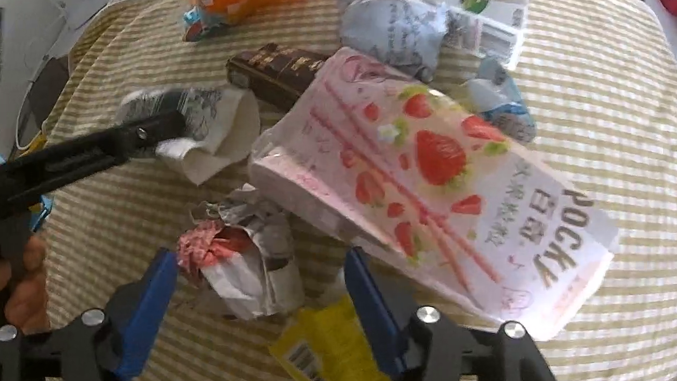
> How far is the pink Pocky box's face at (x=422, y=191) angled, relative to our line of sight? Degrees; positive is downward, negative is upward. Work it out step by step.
Normal (right, down, forward): [-0.31, -0.07, -0.95]
Result: -4
